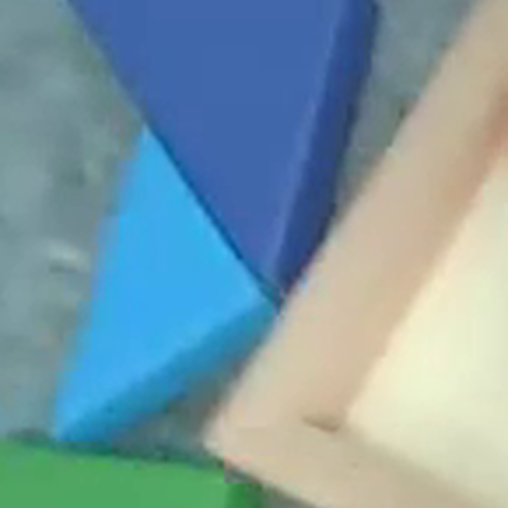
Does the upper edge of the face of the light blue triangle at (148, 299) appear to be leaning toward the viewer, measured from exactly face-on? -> No
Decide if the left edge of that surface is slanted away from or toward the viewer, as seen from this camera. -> Away
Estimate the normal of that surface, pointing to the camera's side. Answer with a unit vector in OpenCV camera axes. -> (-0.52, -0.40, -0.76)
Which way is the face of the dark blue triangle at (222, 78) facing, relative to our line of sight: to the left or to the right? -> Left
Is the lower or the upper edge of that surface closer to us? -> Lower
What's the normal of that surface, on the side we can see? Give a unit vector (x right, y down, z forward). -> (-0.50, -0.41, -0.76)
